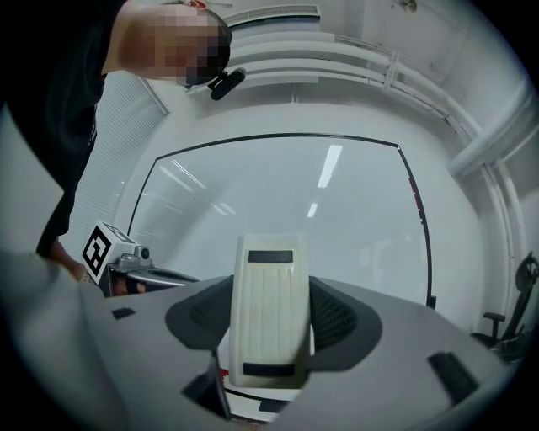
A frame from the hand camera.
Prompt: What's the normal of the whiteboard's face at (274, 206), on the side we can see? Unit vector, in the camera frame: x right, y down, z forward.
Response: x=-0.16, y=-0.31, z=-0.94

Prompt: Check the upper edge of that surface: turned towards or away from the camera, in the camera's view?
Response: Away

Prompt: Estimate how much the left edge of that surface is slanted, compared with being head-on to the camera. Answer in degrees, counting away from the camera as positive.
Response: 8

